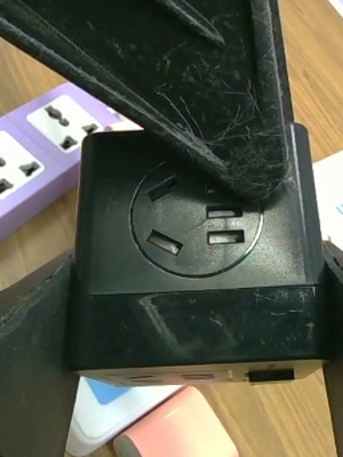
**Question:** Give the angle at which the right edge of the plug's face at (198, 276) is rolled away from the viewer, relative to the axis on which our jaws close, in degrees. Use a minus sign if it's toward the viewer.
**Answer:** -1

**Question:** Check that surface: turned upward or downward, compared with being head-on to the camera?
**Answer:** up

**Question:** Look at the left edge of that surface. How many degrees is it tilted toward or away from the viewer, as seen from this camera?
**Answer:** away by 4°

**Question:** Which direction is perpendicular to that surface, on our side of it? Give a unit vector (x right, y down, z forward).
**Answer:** [-0.12, -0.30, -0.95]

